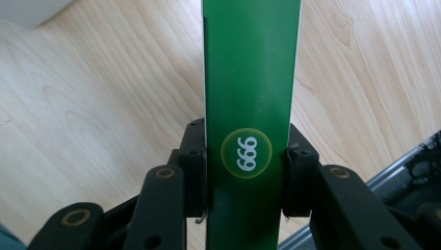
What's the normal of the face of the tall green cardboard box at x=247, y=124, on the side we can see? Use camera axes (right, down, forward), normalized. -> [0.00, 0.24, -0.97]
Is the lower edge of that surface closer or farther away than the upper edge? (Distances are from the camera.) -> farther away
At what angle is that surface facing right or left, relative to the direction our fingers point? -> 0 degrees
